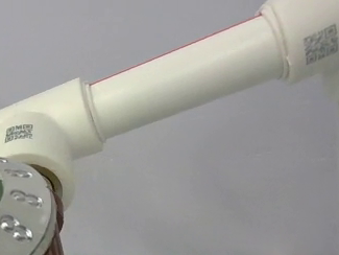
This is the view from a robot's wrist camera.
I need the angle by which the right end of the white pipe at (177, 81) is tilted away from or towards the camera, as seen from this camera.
away by 4°
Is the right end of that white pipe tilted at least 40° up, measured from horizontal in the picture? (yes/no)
no
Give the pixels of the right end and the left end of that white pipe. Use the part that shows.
(278, 39) and (94, 116)
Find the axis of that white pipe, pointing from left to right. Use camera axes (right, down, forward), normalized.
x=0.94, y=-0.33, z=0.02
